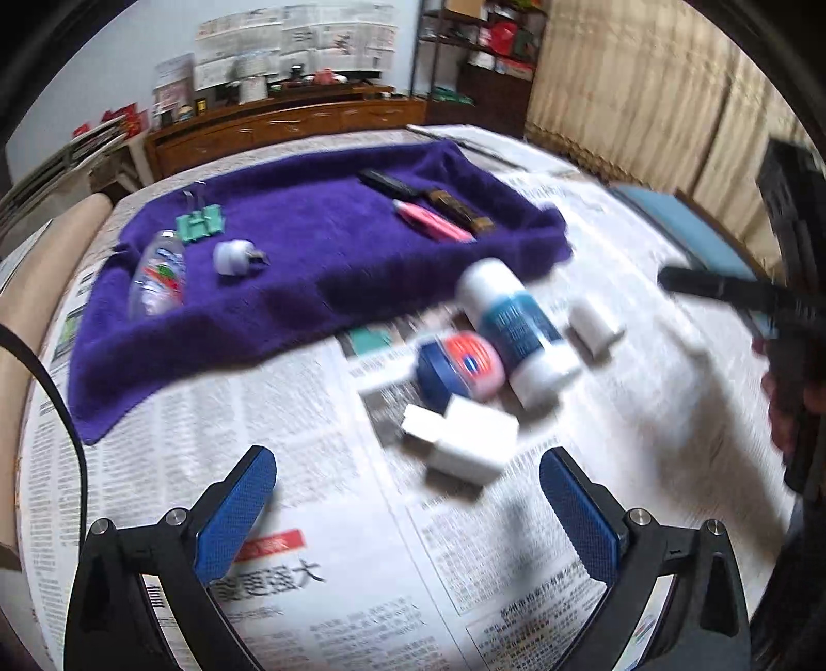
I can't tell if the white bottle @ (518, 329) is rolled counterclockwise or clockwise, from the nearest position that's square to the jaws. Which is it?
CCW
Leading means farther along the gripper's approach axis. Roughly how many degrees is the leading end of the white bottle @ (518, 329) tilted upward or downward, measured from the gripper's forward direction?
43 degrees up
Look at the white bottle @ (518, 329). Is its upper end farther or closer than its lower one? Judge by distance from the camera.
Farther
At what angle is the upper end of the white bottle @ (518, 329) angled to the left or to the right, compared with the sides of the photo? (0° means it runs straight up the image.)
34 degrees left
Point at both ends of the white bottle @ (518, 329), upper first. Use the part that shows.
(472, 264) and (560, 395)
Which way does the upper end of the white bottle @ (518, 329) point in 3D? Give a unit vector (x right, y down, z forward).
x=-0.37, y=-0.76, z=0.54
